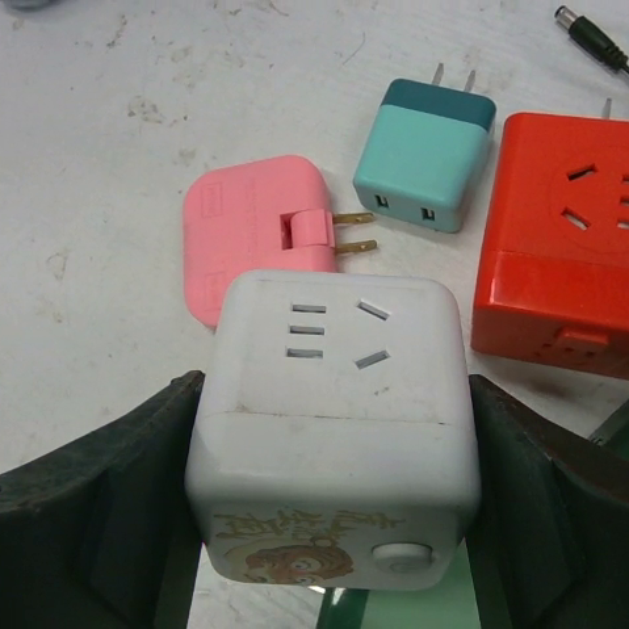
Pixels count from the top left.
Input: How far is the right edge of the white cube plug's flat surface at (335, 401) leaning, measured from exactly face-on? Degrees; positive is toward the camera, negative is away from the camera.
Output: -4
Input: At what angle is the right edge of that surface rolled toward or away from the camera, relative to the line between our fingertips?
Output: Away by 4 deg
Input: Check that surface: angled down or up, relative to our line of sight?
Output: Up
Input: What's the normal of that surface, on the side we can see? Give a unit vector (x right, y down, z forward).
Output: (0.03, -0.65, -0.76)
